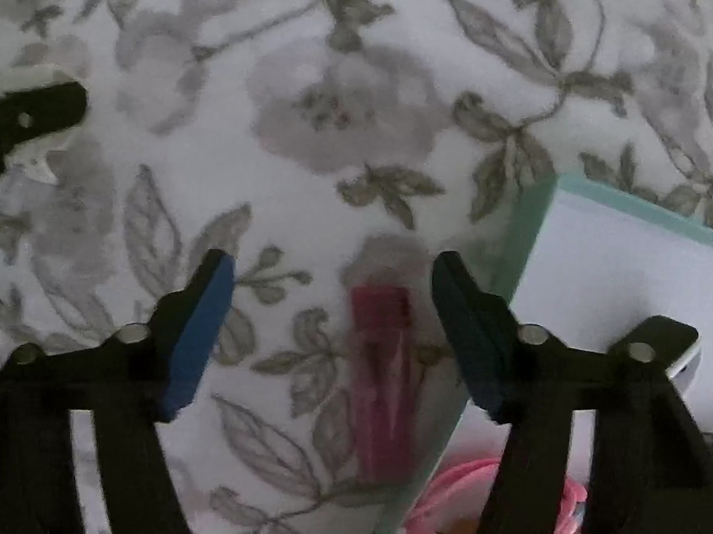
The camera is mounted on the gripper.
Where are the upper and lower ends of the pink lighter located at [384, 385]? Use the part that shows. [380, 285] and [384, 483]
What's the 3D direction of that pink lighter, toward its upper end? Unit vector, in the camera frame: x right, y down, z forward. (-0.05, -1.00, -0.07)
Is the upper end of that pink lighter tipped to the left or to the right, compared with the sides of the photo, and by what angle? 1 degree left
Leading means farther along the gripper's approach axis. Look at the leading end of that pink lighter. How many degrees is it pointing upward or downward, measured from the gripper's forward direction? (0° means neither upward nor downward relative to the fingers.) 62 degrees up
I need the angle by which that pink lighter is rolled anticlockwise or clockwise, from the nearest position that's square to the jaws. 3 degrees anticlockwise
